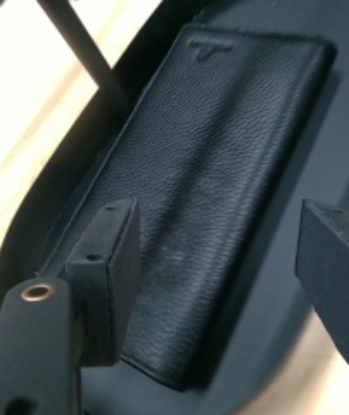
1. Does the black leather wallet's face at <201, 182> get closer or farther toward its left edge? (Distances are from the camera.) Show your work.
Normal (right, down, forward): x=-0.32, y=-0.42, z=-0.85
Result: farther
